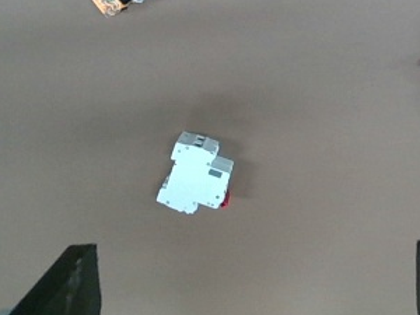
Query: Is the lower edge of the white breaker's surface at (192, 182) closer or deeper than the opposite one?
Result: deeper
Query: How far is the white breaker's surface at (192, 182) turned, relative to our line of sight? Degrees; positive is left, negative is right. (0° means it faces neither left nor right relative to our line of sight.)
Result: 11
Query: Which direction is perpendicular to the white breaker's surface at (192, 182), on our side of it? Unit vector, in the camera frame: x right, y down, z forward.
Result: (-0.15, 0.37, -0.92)
